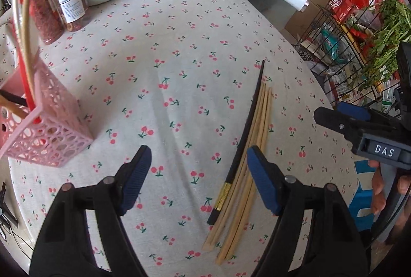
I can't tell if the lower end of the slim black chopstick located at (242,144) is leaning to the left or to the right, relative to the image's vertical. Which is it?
Left

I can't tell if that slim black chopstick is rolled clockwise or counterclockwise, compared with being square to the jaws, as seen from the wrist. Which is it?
CW

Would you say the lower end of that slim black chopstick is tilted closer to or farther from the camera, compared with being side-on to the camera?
Closer

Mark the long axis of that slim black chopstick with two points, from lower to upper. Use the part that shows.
(209,225) and (263,60)

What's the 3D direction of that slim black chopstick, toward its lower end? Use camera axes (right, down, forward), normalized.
[-0.37, 0.88, -0.29]

